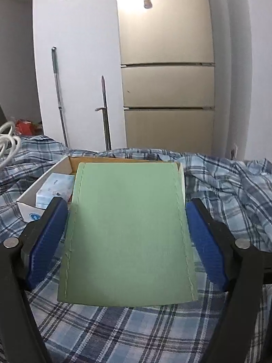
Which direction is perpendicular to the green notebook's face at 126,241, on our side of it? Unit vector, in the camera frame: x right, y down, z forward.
(0.09, -0.58, -0.81)
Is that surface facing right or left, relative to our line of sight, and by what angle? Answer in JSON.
{"direction": "right", "degrees": 3}
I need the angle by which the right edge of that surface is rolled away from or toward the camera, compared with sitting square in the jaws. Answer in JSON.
{"direction": "away", "degrees": 3}
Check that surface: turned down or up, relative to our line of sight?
Up.
